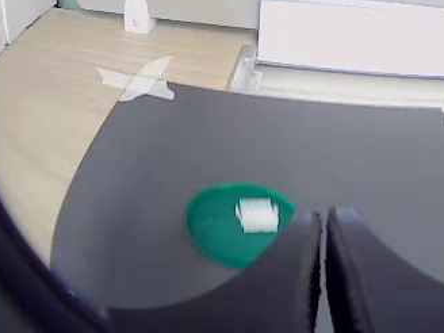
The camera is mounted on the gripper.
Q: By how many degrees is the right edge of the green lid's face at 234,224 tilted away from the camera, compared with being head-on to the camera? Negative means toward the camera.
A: -5
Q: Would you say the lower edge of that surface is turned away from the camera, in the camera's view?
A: no
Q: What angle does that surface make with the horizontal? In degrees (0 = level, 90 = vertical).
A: 2°
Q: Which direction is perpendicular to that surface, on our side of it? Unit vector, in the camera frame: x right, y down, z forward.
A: (-0.07, -0.68, -0.73)
